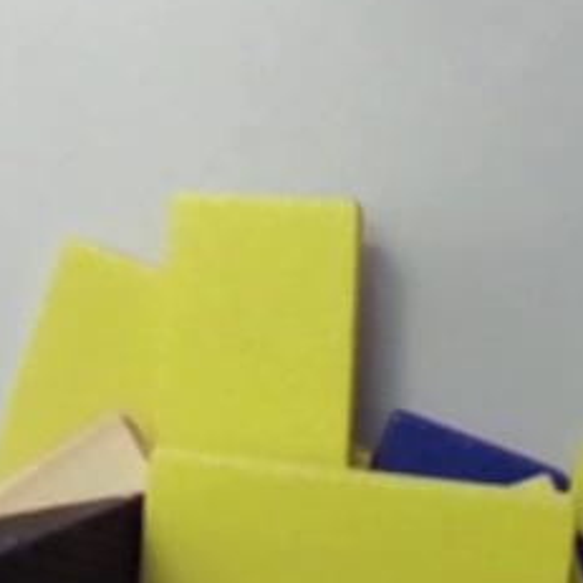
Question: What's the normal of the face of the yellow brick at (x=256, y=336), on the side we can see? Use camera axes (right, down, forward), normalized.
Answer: x=-0.14, y=-0.05, z=-0.99

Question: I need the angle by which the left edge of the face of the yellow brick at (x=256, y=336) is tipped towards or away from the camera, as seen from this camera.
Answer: away by 10°

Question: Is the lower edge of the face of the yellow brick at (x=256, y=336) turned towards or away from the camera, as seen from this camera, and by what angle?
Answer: towards by 1°

